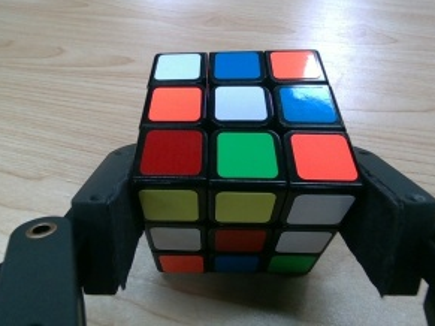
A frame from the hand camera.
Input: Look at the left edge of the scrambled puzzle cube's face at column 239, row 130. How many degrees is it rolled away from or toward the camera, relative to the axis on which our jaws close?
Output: 2 degrees away from the camera
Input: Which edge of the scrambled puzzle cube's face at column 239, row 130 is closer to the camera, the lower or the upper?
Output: the lower edge
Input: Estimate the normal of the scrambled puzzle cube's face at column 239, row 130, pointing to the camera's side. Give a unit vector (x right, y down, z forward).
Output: (0.00, -0.56, -0.83)
